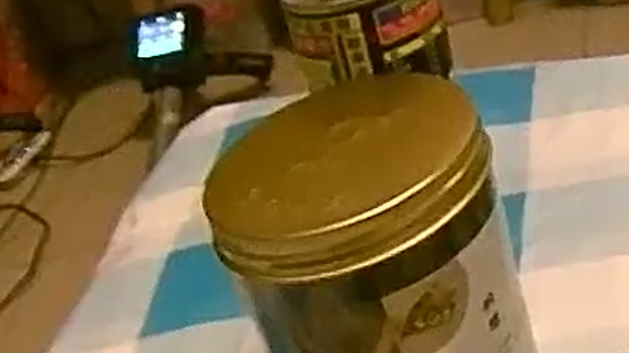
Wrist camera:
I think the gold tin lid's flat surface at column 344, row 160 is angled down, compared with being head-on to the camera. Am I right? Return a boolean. False
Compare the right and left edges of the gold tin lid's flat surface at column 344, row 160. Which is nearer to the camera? Right
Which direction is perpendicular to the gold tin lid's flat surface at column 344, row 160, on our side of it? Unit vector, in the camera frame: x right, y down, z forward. [-0.31, -0.80, -0.51]
